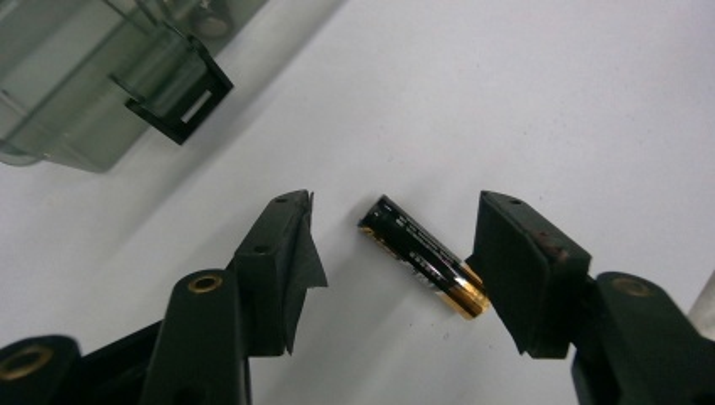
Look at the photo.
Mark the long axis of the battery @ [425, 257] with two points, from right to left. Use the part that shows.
[484, 310] and [370, 209]
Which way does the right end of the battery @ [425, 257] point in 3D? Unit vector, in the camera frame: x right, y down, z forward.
(0.75, 0.66, 0.01)
